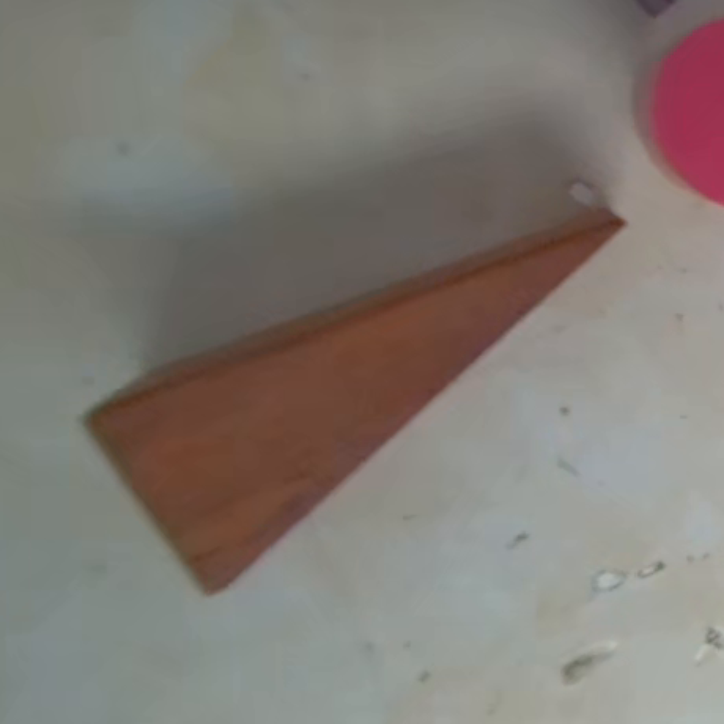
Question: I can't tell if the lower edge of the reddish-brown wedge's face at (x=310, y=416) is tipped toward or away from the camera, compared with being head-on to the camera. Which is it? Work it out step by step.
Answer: Normal (right, down, forward): x=-0.10, y=0.13, z=-0.99
Result: Away.

